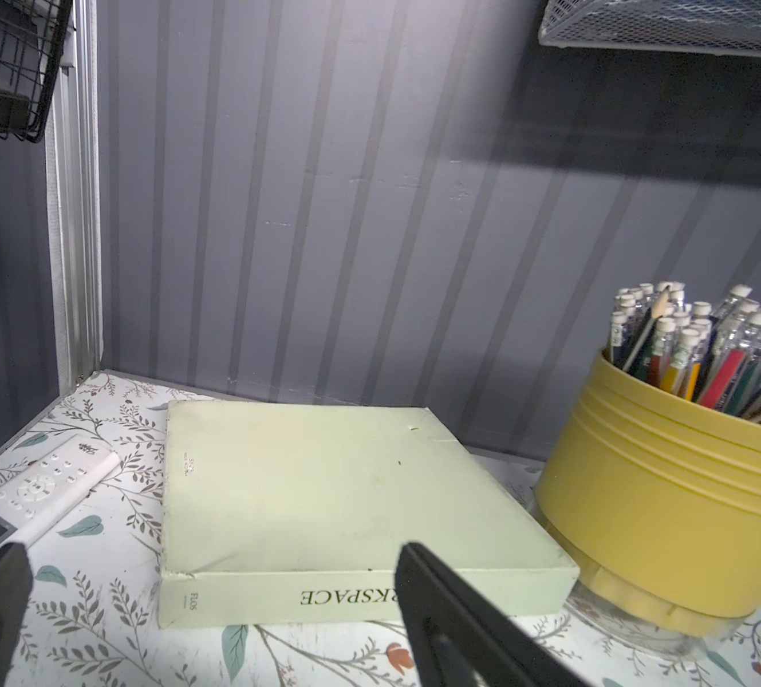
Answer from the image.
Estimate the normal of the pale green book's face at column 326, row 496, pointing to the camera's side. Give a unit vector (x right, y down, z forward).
x=0.25, y=-0.90, z=-0.35
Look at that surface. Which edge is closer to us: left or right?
the left edge
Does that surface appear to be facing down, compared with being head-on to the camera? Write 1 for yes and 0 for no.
0
